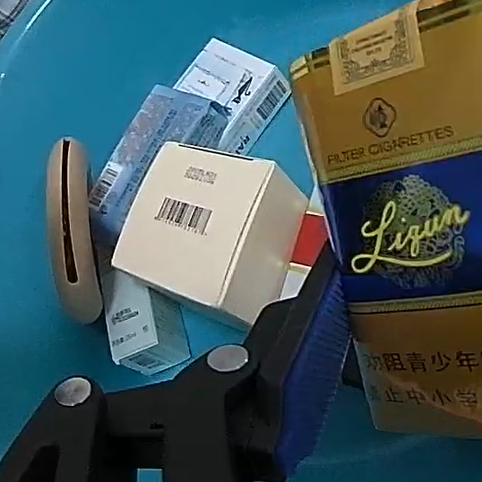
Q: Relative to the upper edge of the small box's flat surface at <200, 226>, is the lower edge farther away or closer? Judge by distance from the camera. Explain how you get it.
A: Normal (right, down, forward): x=-0.48, y=-0.34, z=-0.81
Result: Closer.
